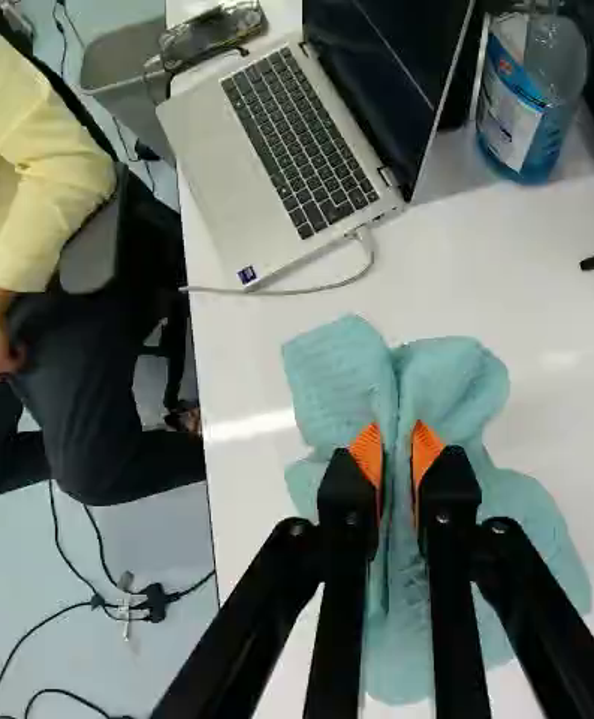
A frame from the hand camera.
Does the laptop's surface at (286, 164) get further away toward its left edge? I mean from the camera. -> Yes
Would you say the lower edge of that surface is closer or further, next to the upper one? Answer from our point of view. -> Closer
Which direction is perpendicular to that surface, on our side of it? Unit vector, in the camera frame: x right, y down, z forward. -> x=-0.36, y=-0.24, z=-0.90
